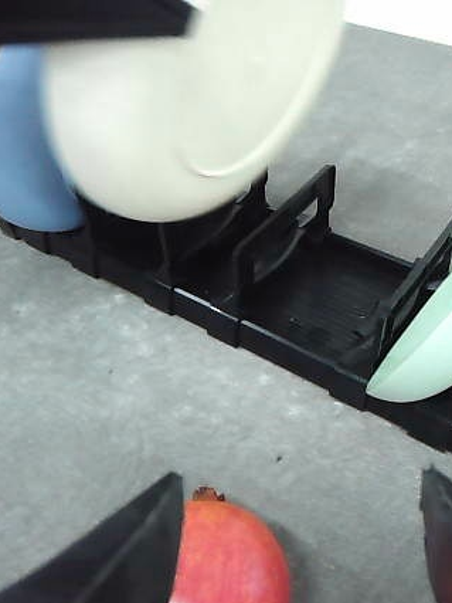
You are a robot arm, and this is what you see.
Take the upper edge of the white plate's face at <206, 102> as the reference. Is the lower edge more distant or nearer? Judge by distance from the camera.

more distant

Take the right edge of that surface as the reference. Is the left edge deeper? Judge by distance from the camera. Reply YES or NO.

NO

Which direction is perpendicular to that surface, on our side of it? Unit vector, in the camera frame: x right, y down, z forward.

x=0.54, y=0.55, z=-0.64

